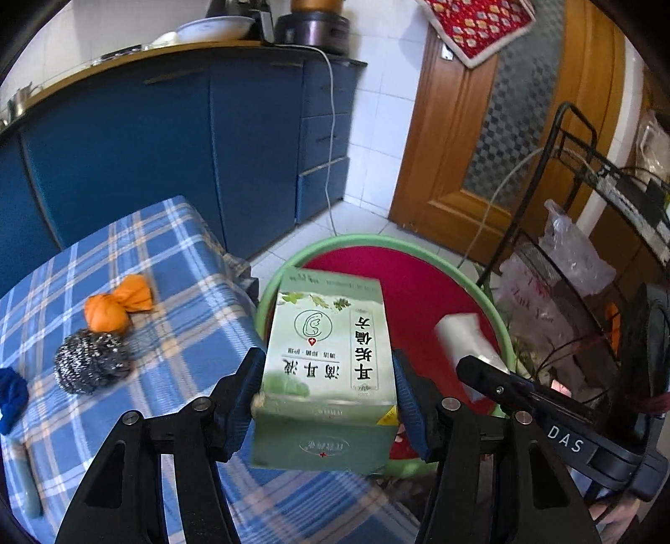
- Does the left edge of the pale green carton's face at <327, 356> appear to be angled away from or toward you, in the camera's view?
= toward
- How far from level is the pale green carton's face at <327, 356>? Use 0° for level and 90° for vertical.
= 5°
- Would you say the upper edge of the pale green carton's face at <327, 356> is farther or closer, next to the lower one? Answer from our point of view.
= farther
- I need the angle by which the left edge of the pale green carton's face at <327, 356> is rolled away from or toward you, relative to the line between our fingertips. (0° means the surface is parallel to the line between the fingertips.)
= toward by 7°
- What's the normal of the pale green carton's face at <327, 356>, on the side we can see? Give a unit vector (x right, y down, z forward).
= (0.15, -0.76, -0.64)
